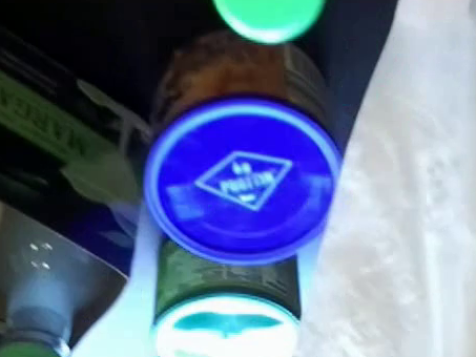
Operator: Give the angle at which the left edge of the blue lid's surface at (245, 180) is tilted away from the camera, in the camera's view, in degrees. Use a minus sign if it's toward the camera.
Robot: -3
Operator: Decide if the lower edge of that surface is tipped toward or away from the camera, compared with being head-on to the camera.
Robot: Away.
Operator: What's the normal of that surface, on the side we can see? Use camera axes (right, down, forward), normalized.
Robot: x=0.04, y=0.52, z=-0.86
